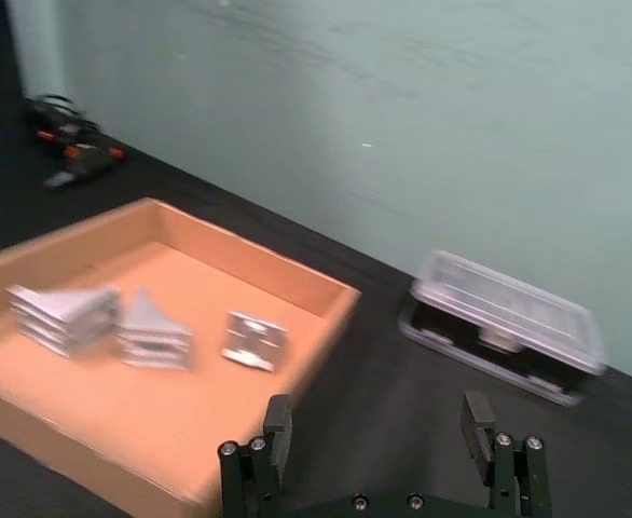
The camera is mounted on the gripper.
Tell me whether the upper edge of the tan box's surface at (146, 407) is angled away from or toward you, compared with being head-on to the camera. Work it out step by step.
Normal (right, down, forward): [0.23, -0.82, -0.52]
Result: away
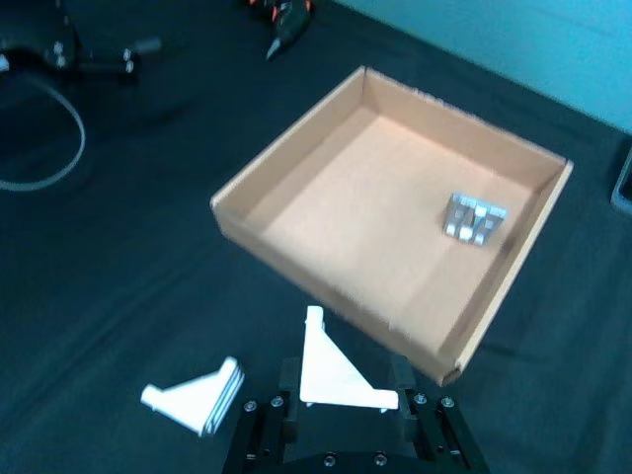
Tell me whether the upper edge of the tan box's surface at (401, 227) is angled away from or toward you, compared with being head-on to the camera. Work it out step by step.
Normal (right, down, forward): [0.02, -0.52, -0.85]
Result: away
